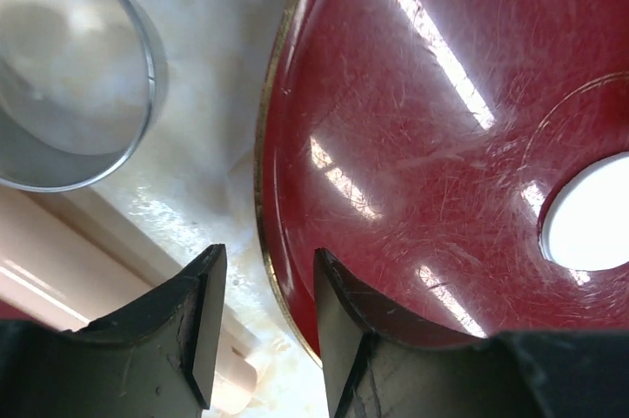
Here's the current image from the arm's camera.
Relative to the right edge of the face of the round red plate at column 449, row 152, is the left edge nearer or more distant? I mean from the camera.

nearer

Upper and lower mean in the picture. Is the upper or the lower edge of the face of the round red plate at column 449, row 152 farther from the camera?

lower

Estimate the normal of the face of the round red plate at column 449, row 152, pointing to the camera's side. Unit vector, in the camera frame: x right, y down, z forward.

(0.19, 0.39, -0.90)

